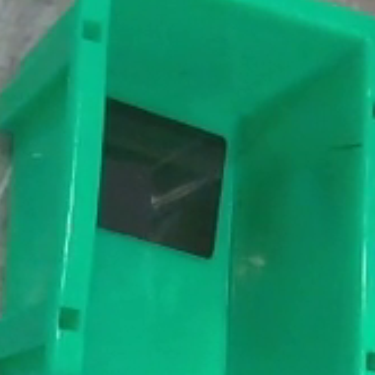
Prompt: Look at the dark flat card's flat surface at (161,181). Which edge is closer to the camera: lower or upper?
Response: The lower edge

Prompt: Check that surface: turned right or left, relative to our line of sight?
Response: Right

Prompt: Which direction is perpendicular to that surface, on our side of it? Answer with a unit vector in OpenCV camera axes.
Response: x=0.52, y=-0.24, z=-0.82

